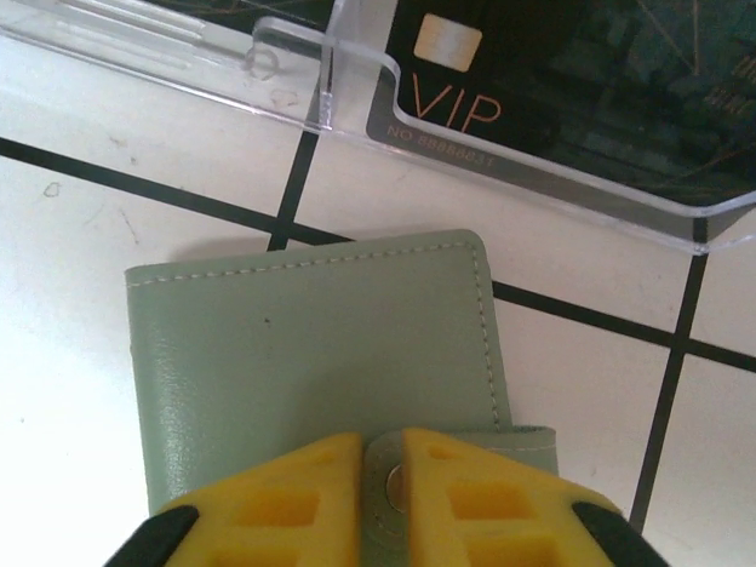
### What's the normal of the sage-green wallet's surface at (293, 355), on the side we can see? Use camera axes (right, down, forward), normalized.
(0.06, -0.08, -0.99)

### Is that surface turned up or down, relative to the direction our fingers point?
up

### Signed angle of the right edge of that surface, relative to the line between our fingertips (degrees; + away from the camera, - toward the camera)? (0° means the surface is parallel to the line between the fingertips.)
4

